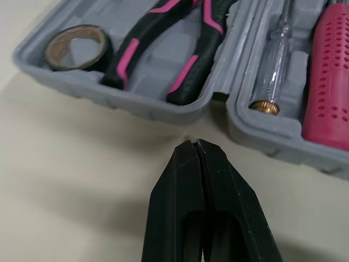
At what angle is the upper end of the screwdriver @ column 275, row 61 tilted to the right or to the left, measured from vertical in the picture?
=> 14 deg right
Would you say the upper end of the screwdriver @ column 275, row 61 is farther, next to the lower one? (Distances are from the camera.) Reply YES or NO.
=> YES
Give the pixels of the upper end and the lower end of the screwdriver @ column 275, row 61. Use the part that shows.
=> column 290, row 0 and column 262, row 112
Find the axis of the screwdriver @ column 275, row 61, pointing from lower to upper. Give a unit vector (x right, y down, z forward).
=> x=0.37, y=-0.84, z=0.39
